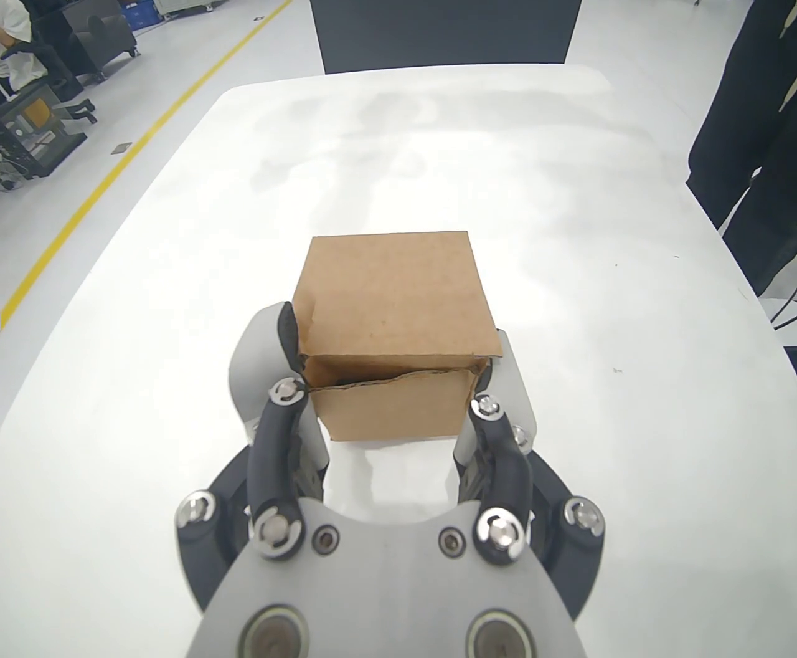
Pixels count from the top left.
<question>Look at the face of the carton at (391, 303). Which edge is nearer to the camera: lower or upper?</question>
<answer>lower</answer>
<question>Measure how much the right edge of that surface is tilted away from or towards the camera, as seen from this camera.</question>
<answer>4° towards</answer>
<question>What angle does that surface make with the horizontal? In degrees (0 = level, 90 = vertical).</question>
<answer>10°</answer>
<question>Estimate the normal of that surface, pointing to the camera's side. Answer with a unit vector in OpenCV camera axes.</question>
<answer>x=-0.04, y=-0.65, z=-0.76</answer>
